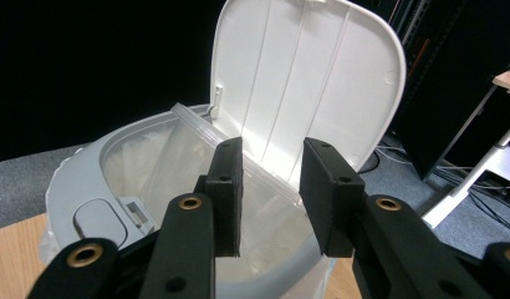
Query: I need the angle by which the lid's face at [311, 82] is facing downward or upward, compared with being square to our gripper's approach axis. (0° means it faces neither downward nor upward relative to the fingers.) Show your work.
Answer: Normal (right, down, forward): x=-0.68, y=0.27, z=-0.69
Fingers: x=-0.04, y=-0.31, z=0.95
Result: down by 4 deg
